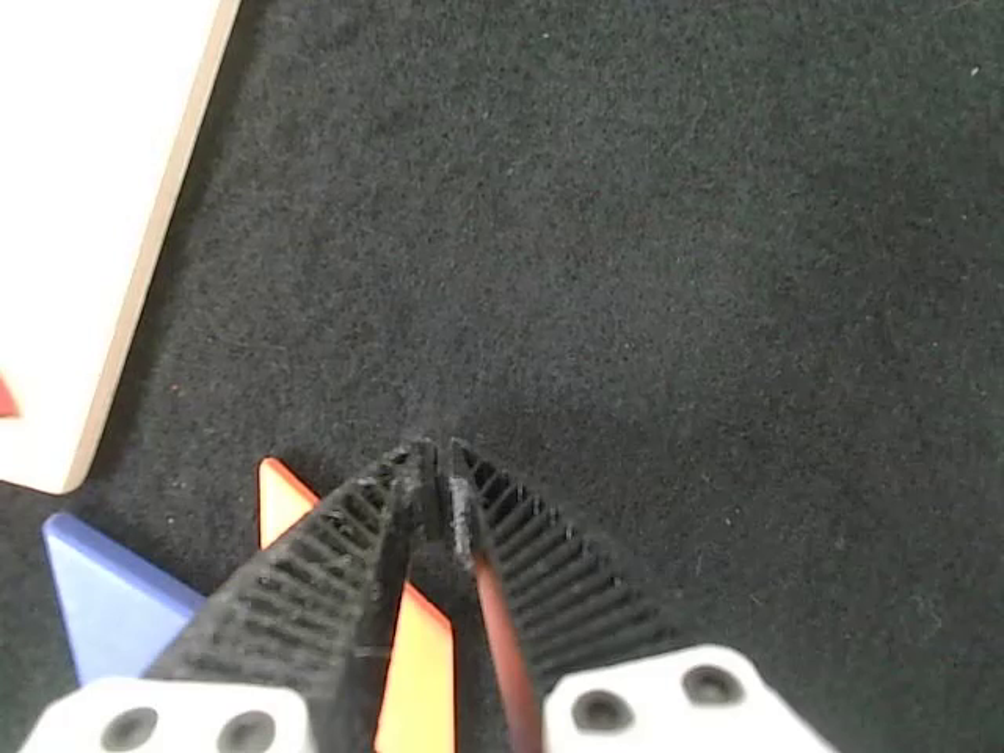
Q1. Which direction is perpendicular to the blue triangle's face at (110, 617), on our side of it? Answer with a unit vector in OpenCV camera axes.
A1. x=0.16, y=0.03, z=-0.99

